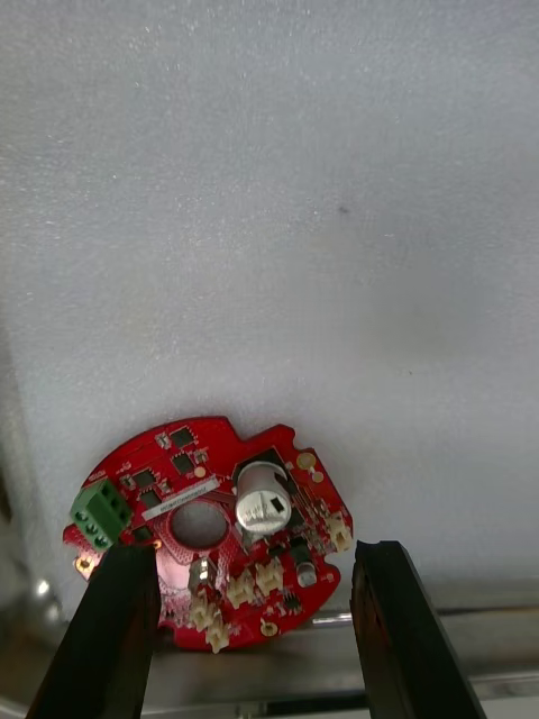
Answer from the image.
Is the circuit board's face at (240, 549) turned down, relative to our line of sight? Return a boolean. True
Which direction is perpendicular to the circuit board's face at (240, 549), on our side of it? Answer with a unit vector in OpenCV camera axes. [0.03, 0.29, -0.96]
